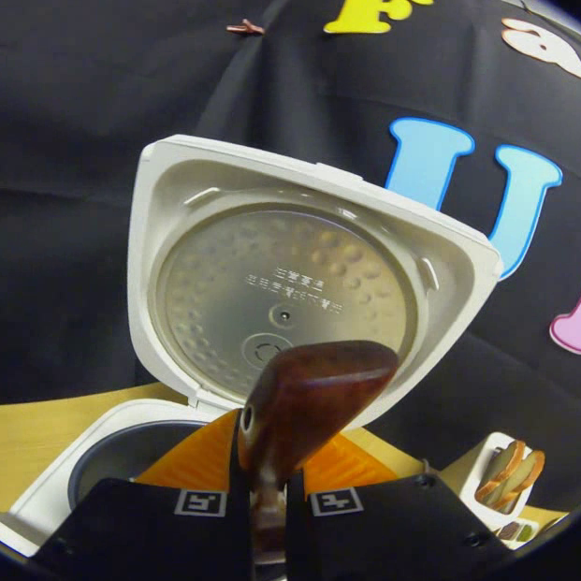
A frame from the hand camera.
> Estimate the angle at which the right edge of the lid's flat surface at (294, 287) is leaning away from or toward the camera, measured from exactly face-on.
Toward by 7 degrees
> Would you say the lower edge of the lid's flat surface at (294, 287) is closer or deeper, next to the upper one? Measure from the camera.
Deeper
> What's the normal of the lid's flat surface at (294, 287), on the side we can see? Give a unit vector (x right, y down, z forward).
(-0.12, 0.46, -0.88)
